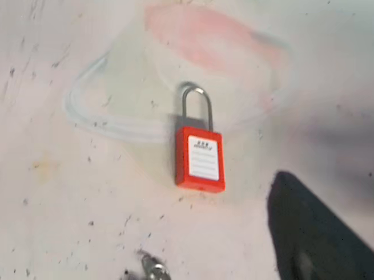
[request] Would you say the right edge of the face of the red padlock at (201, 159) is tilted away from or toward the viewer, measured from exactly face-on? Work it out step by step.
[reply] Normal (right, down, forward): x=0.38, y=-0.24, z=-0.89
Result: Away.
